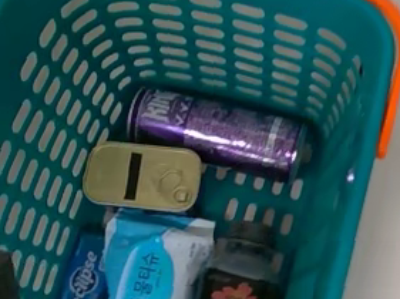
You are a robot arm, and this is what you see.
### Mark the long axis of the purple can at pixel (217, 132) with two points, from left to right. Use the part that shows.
(131, 108) and (300, 156)

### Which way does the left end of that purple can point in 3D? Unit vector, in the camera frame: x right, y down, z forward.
(-0.95, -0.26, 0.18)

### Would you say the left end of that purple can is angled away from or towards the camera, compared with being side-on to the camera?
away

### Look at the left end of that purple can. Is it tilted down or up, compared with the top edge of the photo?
up

